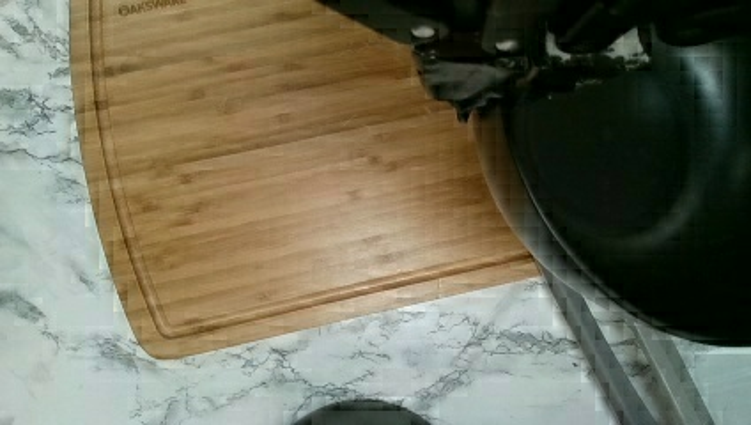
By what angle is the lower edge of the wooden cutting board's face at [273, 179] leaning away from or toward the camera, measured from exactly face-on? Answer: toward by 5°
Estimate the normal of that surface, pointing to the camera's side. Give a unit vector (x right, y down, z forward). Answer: (0.04, -0.03, -1.00)
